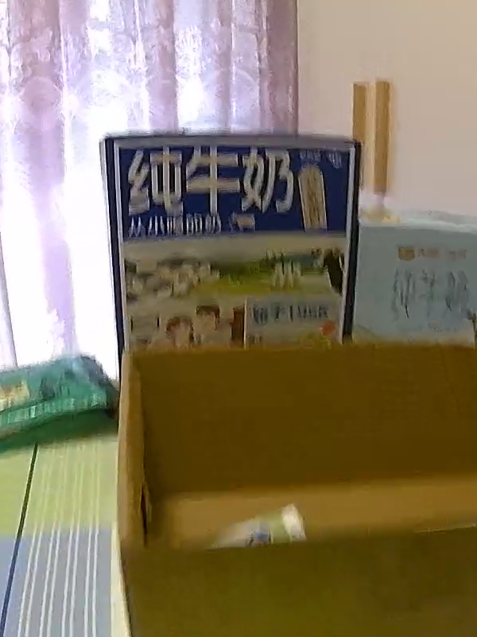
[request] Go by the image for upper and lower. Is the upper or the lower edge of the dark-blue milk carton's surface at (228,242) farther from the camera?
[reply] lower
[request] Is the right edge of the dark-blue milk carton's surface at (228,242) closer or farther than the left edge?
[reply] farther
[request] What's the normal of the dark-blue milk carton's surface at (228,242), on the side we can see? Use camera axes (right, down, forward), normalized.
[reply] (0.26, 0.30, -0.92)
